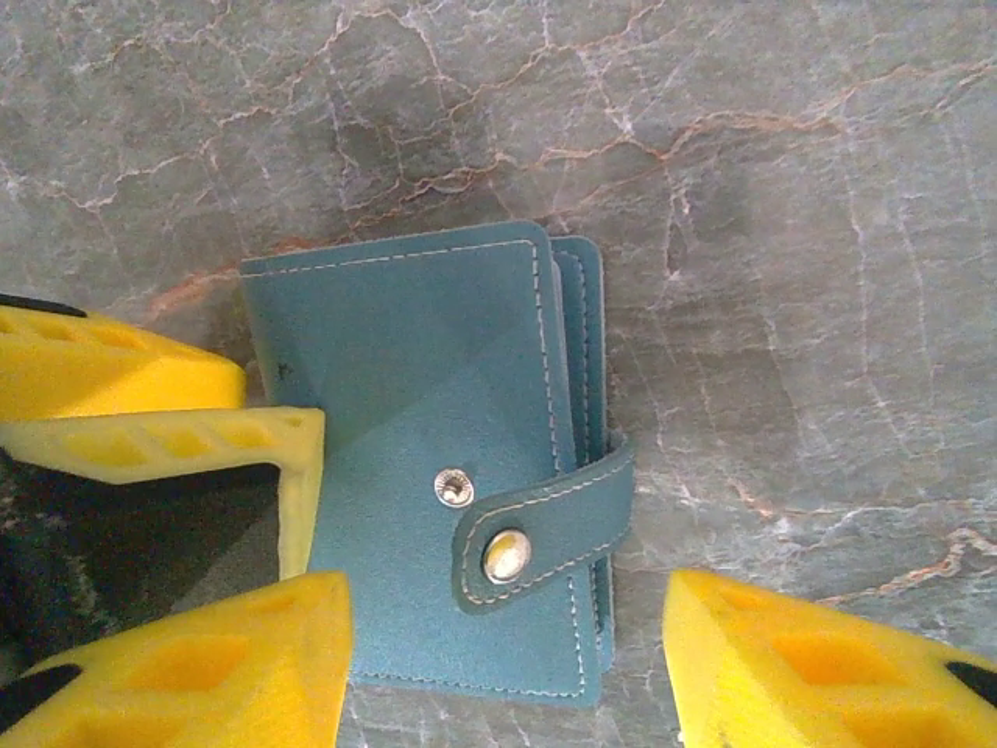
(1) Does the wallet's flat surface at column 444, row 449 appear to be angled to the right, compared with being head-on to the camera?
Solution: nope
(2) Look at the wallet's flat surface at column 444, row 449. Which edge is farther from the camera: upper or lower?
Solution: the lower edge
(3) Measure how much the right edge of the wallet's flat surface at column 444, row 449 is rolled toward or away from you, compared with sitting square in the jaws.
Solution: 16 degrees toward me
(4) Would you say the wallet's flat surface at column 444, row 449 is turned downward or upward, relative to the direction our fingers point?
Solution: upward
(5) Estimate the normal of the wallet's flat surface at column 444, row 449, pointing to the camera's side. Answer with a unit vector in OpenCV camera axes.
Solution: (-0.28, 0.26, -0.92)
